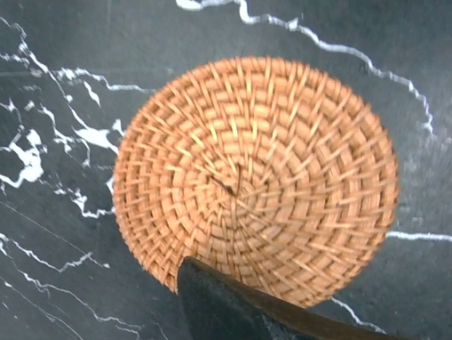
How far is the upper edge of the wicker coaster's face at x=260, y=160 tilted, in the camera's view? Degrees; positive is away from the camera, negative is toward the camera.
-2

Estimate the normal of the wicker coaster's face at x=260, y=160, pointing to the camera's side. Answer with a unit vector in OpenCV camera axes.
[-0.04, 0.06, -1.00]

